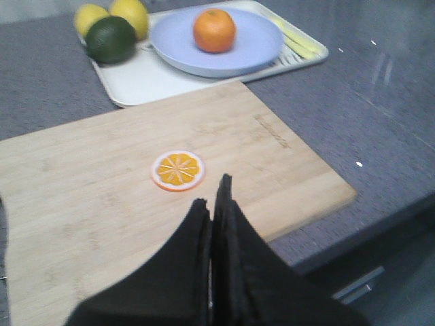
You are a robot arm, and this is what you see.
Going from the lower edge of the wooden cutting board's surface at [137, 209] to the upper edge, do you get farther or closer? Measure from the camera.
Farther
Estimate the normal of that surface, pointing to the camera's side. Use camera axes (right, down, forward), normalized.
(0.04, -0.69, -0.72)
